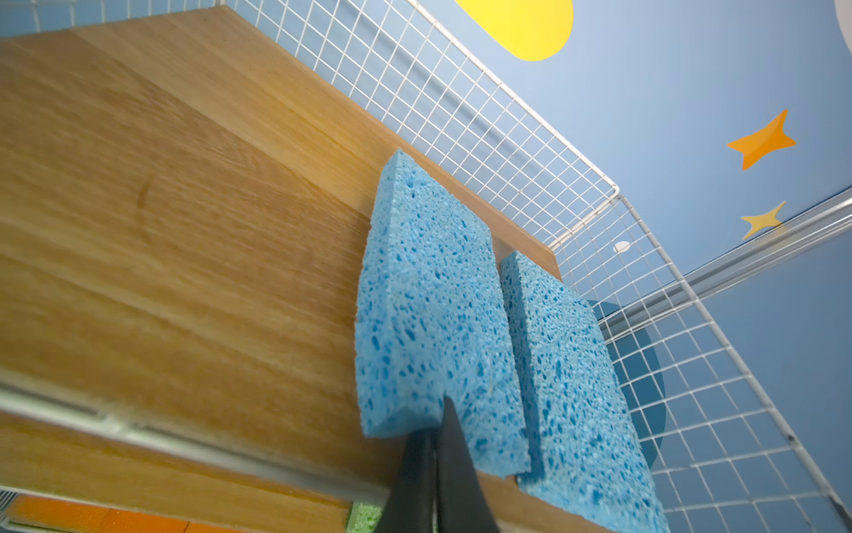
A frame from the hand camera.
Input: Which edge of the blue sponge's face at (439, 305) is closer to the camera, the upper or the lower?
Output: the lower edge
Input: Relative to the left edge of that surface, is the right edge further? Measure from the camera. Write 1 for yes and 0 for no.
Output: 1
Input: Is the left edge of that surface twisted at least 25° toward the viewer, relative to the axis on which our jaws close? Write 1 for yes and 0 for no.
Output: 1
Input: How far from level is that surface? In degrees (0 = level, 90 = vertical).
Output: 8°
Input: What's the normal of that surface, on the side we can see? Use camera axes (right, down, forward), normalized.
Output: (0.67, -0.47, -0.57)
